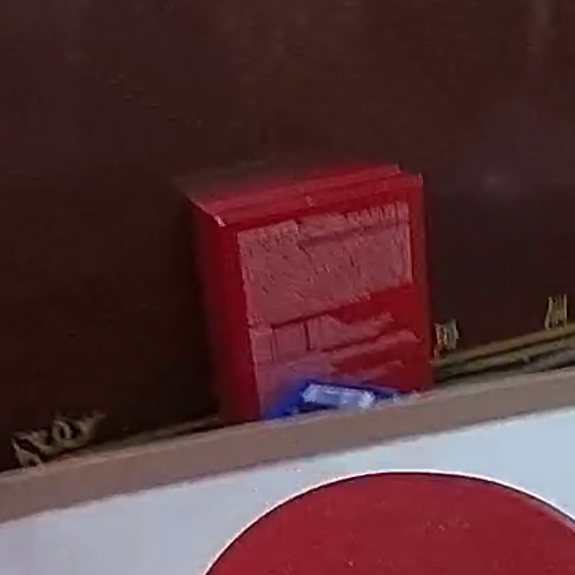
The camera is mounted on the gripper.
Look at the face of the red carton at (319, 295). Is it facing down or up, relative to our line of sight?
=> down
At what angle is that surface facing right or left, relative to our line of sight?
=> right by 25°
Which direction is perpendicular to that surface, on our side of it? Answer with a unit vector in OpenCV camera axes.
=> (0.37, 0.28, -0.89)
